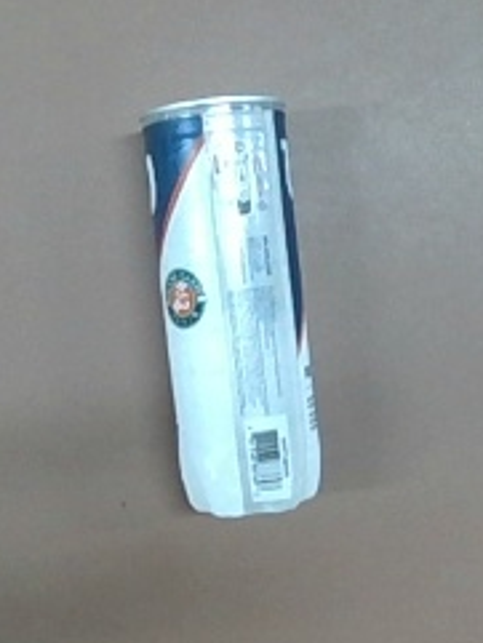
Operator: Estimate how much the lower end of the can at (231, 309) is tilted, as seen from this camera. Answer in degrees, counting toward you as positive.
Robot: -4
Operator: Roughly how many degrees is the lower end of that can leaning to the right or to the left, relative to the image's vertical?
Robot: right by 6°
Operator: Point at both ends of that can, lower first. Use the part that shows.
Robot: (255, 514) and (208, 98)
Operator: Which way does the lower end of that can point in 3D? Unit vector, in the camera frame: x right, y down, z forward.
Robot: [0.11, 0.99, 0.09]
